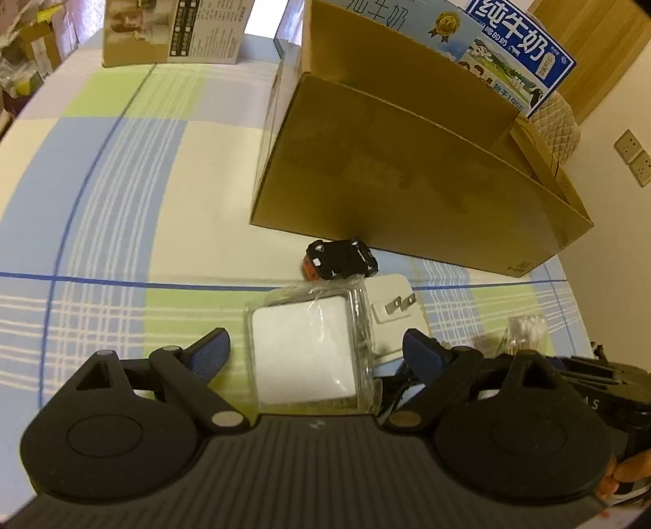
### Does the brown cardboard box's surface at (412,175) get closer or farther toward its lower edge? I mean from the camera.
Farther

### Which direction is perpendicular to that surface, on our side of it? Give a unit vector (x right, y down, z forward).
x=0.03, y=0.88, z=-0.47

